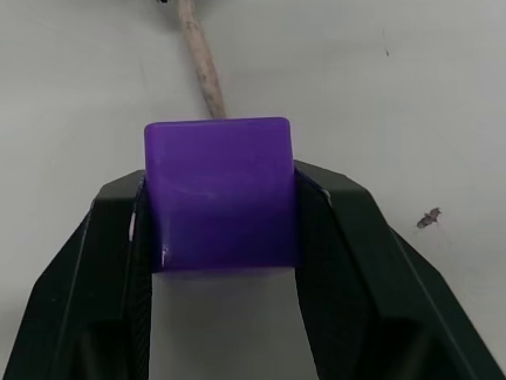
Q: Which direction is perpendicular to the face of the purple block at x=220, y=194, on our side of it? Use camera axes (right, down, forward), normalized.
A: [0.13, -0.12, -0.98]
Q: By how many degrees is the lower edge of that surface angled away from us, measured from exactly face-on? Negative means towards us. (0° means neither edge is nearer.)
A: -6
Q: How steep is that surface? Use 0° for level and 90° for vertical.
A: 8 degrees
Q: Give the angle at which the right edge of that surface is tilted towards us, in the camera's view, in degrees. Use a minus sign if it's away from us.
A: -4
